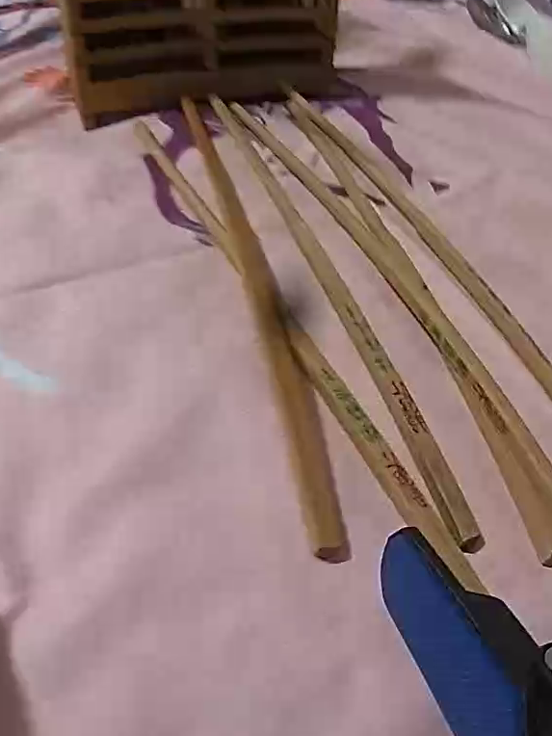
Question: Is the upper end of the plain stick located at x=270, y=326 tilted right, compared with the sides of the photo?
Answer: nope

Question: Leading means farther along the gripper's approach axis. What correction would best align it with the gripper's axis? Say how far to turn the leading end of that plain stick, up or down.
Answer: turn it 34° down

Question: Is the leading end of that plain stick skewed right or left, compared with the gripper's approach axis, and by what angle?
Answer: 5° left

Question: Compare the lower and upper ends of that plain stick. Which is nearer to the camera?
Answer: lower

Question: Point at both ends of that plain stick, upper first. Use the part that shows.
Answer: x=190, y=96 and x=336, y=560

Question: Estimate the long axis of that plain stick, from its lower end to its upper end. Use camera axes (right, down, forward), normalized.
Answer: x=-0.22, y=-0.75, z=0.62

